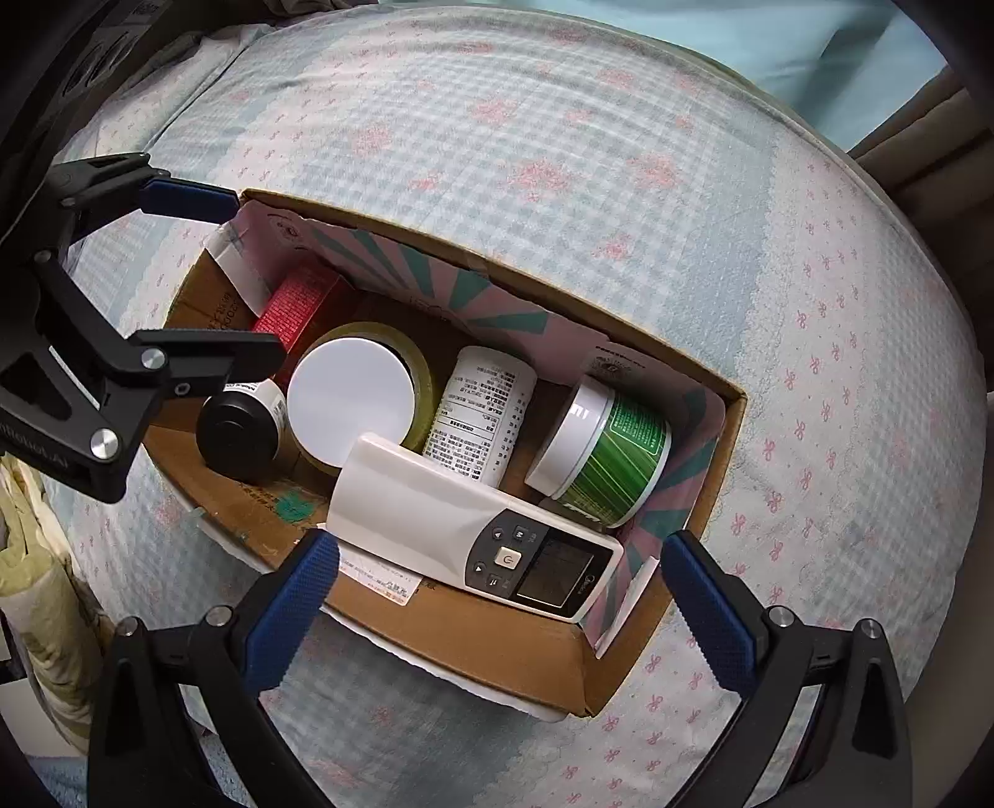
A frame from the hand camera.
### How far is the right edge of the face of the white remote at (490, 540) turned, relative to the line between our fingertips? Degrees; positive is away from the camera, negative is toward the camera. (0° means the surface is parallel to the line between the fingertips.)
4

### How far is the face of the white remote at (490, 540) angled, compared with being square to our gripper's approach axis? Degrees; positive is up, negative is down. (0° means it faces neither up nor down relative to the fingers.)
8

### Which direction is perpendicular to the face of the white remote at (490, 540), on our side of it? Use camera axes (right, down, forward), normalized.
(0.07, 0.06, -1.00)

